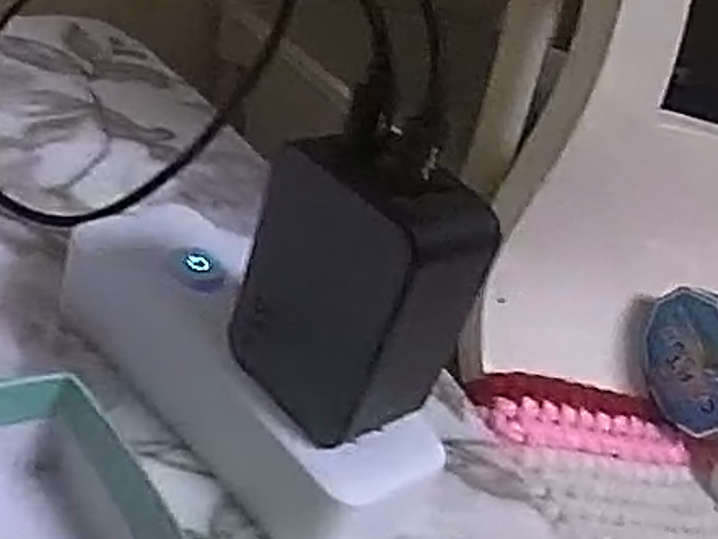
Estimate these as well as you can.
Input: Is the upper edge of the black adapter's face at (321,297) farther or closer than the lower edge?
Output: Closer
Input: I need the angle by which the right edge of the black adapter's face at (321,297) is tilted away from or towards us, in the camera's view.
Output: Towards by 41 deg
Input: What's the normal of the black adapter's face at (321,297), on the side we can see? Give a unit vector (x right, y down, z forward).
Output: [-0.60, 0.24, -0.76]
